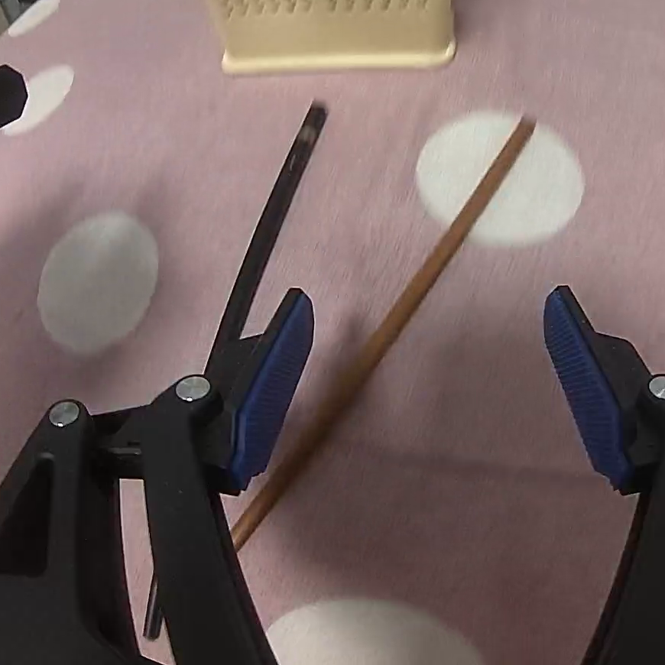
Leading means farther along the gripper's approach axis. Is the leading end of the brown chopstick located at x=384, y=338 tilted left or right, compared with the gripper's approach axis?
Right.
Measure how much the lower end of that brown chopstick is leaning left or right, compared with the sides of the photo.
35 deg left.
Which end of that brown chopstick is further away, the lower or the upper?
Upper.
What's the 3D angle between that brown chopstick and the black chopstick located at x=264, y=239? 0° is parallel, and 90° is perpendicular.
22 deg.
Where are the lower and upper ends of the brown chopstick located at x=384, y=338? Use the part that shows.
x=229, y=544 and x=532, y=118
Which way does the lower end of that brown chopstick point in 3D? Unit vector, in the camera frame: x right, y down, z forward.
(-0.59, 0.79, -0.16)
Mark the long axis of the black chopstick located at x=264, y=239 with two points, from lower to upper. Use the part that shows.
x=213, y=378 and x=323, y=103
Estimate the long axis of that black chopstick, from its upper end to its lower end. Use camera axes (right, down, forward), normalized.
(-0.26, 0.92, -0.28)
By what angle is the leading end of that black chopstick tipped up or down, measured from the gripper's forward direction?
37 deg up.
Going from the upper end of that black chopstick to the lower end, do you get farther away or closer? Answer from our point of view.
Closer.
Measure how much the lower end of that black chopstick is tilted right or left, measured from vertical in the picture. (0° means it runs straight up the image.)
22 deg left.
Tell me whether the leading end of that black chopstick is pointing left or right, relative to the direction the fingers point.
Right.
